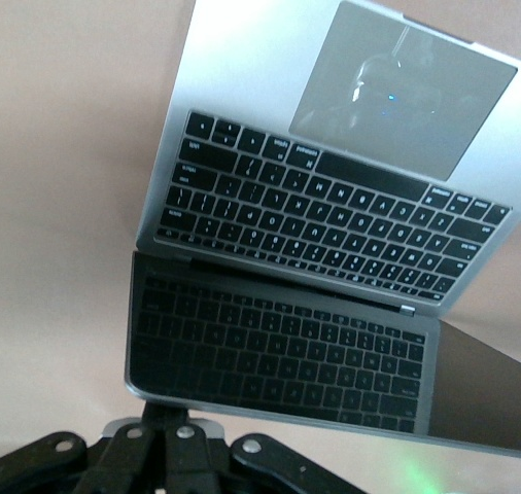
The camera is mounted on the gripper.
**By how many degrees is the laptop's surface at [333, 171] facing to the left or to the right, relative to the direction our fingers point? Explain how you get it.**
Normal (right, down, forward): (0.20, 0.51, -0.84)
Fingers: (-0.16, -0.08, 0.98)
Result: Right by 4 degrees

